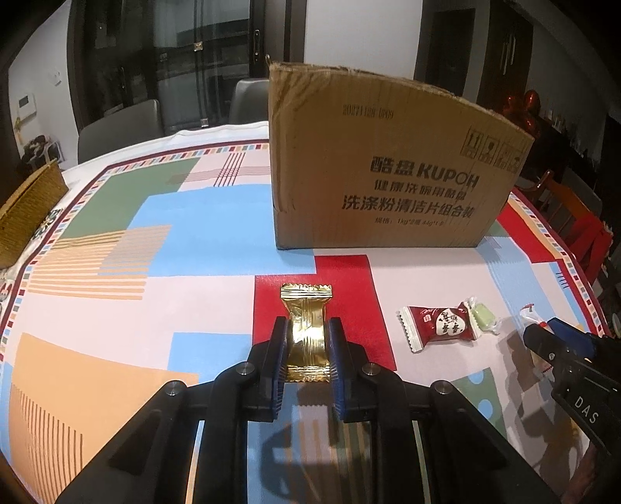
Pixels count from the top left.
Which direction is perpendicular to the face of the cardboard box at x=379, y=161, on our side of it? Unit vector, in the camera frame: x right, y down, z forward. (0.08, 0.74, -0.67)
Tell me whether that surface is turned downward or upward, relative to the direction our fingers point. Down
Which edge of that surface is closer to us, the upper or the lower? Upper
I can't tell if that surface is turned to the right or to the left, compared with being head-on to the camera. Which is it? Right
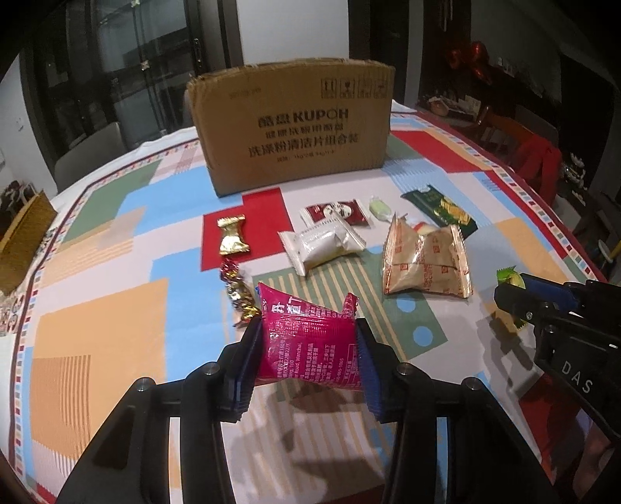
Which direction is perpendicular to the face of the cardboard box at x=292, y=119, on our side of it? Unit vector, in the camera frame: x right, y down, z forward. (0.27, 0.74, -0.62)
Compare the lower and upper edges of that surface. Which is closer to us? Upper
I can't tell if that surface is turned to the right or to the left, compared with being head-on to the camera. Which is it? Right
